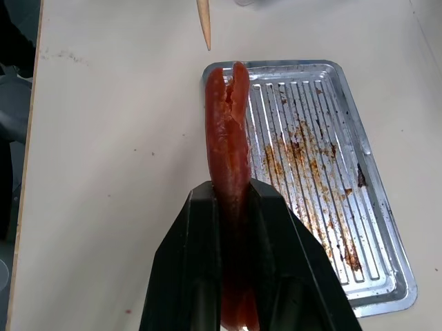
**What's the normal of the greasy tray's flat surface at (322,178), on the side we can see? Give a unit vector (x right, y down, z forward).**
[0.03, -0.29, -0.96]

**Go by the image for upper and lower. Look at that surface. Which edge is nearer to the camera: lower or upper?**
Lower.

